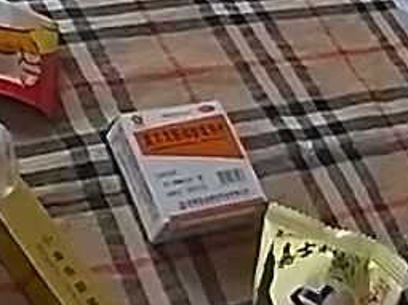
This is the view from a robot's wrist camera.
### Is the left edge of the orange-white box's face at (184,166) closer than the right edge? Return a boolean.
true

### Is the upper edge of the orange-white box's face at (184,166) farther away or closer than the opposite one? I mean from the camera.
farther away

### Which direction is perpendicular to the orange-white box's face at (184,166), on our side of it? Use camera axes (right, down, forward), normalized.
(0.39, -0.56, -0.73)

